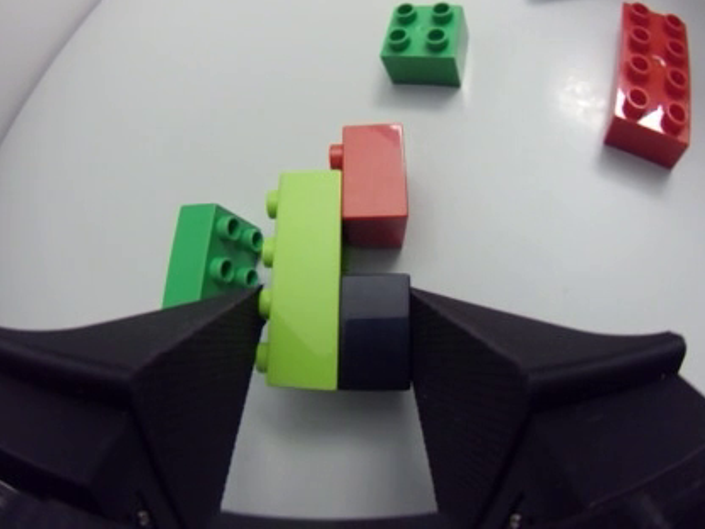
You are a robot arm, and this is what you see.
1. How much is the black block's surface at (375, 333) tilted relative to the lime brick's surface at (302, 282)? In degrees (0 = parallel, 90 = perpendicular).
5 degrees
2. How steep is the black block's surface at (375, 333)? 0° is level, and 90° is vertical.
18 degrees
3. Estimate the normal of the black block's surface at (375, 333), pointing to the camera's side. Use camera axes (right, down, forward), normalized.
[-0.05, -0.19, -0.98]
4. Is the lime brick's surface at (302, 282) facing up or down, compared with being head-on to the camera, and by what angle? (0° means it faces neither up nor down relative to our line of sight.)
Up by 12 degrees
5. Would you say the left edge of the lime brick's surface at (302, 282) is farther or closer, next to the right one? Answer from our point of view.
Farther
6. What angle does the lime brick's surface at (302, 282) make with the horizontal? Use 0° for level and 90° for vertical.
14 degrees
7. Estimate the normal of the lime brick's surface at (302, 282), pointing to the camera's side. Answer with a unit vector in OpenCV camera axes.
[-0.11, -0.25, -0.96]
